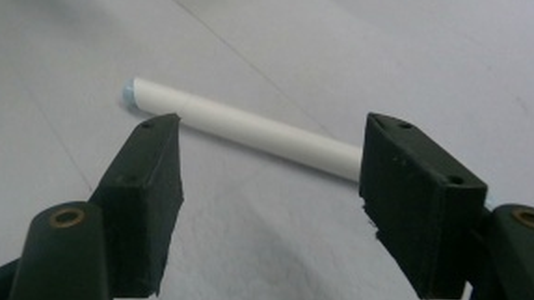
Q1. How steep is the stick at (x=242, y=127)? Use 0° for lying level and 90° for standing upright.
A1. 1°.

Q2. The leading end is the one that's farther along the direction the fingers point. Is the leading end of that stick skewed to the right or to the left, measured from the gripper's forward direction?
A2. Left.

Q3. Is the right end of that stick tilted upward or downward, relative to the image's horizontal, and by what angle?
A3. Down by 18°.

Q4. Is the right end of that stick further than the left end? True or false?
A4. False.

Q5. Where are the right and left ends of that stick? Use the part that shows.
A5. (x=363, y=166) and (x=123, y=88)

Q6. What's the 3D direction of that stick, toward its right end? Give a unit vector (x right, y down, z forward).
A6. [0.95, 0.31, -0.08]

